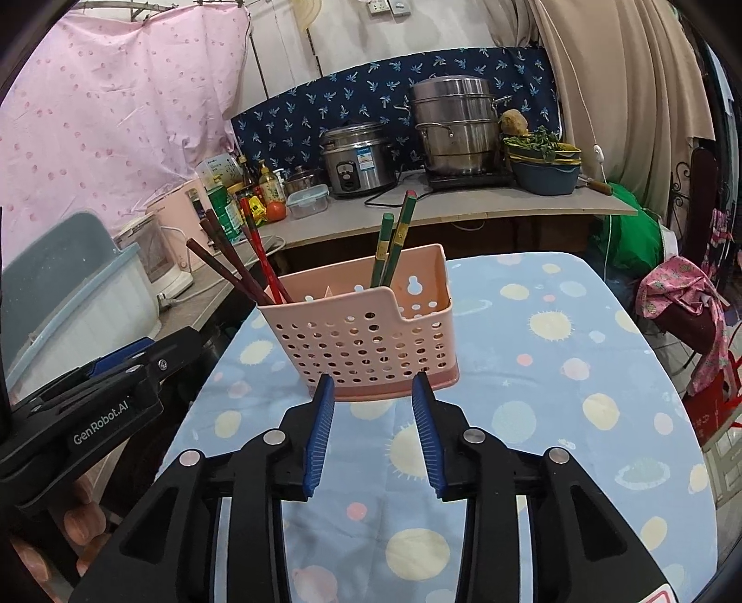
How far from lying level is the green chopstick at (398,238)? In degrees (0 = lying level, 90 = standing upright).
63 degrees

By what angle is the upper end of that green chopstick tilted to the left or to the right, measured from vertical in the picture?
17 degrees right

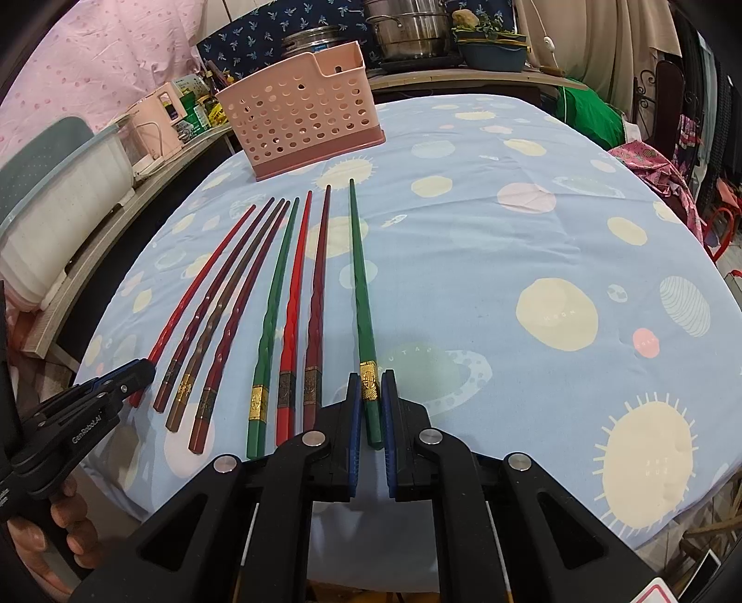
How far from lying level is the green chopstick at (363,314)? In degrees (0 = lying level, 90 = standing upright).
1 degree

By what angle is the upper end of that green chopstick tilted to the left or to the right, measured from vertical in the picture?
5 degrees left

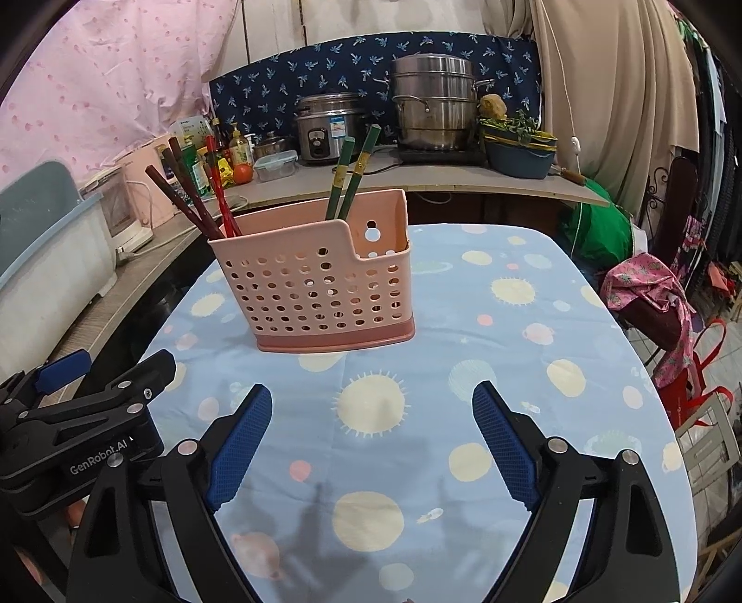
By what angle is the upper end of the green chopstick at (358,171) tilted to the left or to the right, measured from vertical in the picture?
21 degrees right

